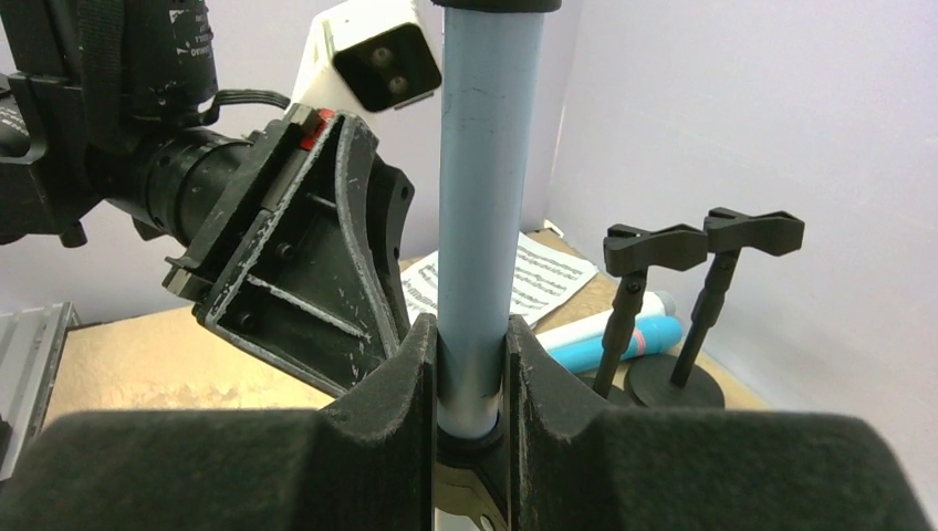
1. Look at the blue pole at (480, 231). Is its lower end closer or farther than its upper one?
Farther.
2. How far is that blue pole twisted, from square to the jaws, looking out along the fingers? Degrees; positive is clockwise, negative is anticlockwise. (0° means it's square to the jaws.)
2
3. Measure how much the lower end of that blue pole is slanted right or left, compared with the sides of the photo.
Left by 3 degrees.
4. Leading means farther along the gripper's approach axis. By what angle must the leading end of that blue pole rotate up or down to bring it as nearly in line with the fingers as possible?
Turn it down by 71 degrees.
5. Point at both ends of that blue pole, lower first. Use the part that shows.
(471, 438) and (491, 10)
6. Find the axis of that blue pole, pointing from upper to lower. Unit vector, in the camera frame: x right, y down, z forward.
(-0.03, 0.86, 0.52)
